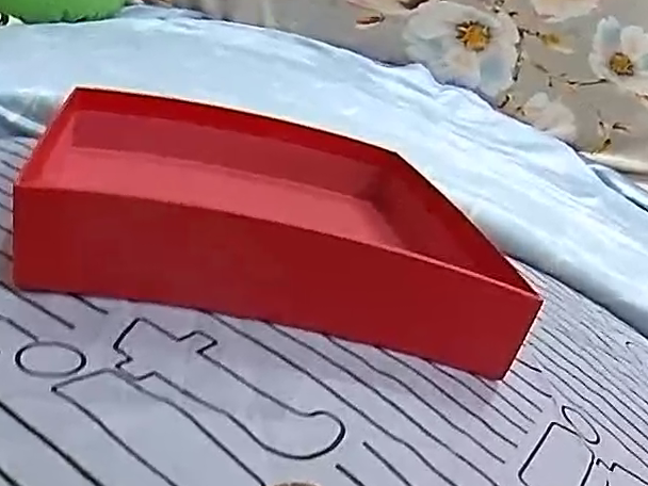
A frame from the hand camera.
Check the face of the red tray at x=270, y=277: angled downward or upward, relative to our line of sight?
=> Down.
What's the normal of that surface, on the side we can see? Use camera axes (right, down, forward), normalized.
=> x=0.19, y=0.42, z=-0.89
